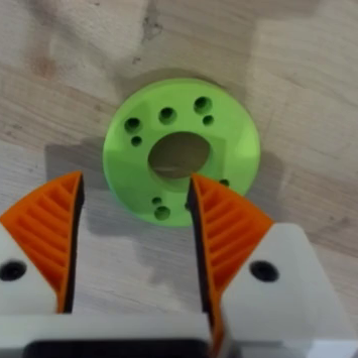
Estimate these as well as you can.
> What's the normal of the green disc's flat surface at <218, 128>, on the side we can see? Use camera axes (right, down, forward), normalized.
x=0.12, y=0.41, z=-0.90
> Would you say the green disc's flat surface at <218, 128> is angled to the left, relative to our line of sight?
no
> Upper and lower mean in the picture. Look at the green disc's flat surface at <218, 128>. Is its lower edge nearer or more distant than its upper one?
more distant
